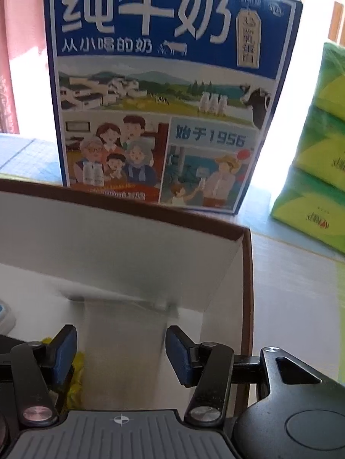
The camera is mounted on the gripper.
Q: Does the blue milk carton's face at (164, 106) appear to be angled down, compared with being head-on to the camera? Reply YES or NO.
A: YES
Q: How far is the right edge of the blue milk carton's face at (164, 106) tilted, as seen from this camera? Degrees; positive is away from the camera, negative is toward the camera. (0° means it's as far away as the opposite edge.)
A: 3
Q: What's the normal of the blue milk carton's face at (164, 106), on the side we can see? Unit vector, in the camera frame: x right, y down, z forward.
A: x=0.04, y=0.72, z=-0.69
